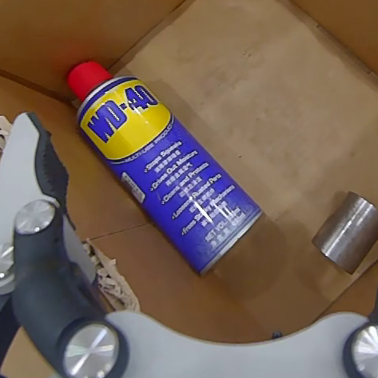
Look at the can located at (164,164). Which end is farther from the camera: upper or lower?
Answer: upper
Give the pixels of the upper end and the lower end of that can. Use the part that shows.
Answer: (93,82) and (234,245)
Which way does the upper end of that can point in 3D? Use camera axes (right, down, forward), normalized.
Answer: [-0.65, -0.74, 0.17]
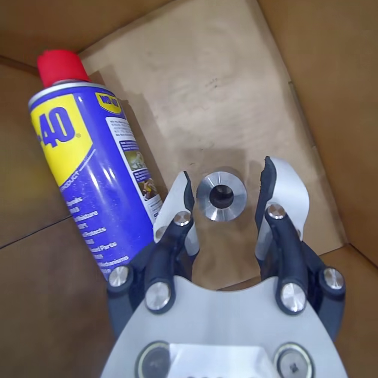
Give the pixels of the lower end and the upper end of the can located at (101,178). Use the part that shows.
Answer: (136,261) and (65,82)
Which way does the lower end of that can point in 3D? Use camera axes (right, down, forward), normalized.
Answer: [0.35, 0.93, 0.10]
